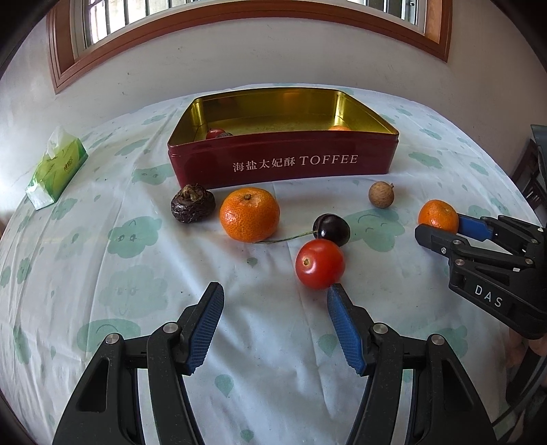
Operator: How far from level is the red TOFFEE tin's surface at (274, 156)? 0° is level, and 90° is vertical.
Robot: 88 degrees
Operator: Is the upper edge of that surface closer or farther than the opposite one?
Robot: closer
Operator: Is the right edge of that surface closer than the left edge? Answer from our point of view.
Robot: no
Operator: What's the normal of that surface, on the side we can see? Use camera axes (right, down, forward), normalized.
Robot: x=0.15, y=0.73, z=-0.67
